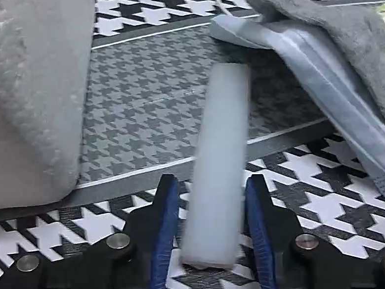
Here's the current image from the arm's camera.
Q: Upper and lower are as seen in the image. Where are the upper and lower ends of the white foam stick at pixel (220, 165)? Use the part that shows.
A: (229, 63) and (210, 267)
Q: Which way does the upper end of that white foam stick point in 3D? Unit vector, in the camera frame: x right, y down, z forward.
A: (0.13, -0.84, 0.53)
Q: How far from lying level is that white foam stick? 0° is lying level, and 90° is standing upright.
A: 1 deg
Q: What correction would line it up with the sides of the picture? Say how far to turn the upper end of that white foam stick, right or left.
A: turn it left by 5 deg
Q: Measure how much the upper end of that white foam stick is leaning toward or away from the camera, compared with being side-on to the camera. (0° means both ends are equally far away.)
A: away by 33 deg
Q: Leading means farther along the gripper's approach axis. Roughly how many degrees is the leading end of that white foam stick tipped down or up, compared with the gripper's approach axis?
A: up by 35 deg
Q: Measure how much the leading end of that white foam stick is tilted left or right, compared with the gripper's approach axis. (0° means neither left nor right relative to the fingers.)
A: right by 7 deg
